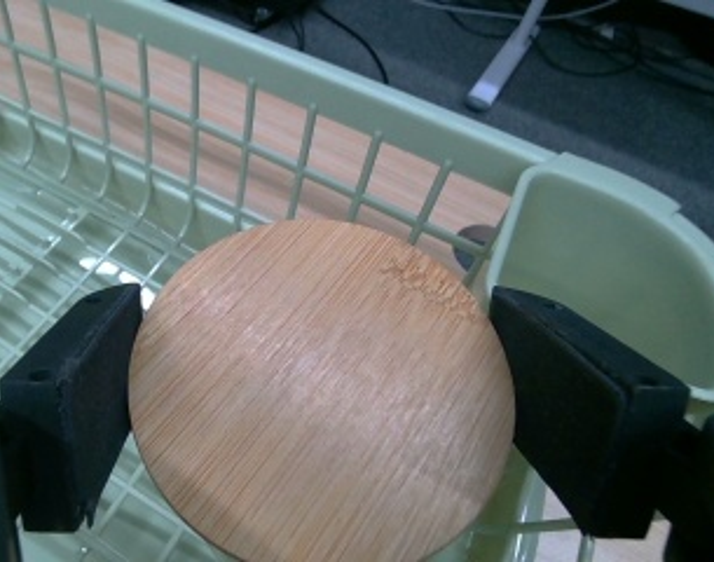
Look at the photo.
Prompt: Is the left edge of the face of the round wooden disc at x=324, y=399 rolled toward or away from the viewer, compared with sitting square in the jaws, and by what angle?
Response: toward by 2°

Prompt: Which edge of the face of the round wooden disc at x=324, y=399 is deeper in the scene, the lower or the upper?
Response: upper

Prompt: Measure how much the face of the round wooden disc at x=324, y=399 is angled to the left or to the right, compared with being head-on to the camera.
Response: right by 8°

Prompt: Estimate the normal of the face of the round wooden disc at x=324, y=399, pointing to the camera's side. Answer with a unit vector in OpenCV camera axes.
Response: (0.19, -0.50, -0.84)

